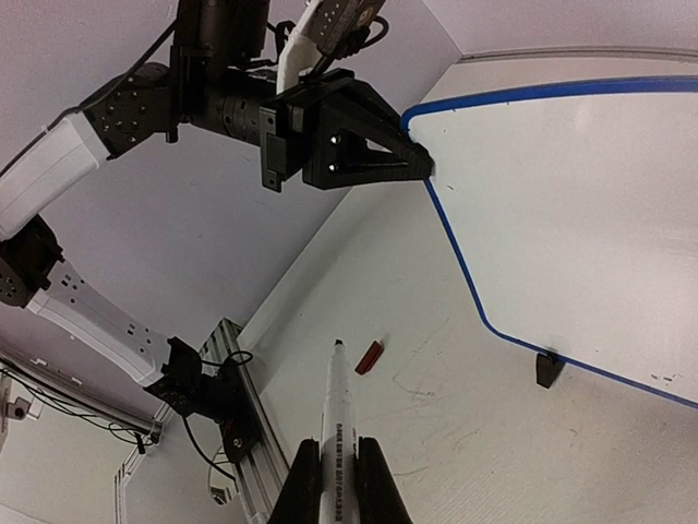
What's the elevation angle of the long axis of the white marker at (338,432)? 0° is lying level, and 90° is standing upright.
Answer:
18 degrees
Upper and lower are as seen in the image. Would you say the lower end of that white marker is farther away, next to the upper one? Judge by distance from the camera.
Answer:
No
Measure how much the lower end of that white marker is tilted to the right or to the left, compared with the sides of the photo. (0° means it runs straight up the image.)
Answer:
1 degree right
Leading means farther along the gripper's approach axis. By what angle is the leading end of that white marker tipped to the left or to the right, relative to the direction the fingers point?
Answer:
1 degree left
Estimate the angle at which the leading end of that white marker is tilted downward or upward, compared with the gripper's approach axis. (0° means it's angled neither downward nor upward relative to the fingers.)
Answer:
5 degrees down
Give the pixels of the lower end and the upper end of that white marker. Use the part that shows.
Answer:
(340,523) and (337,341)
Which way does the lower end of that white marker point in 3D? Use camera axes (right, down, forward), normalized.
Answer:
x=0.03, y=0.36, z=-0.93
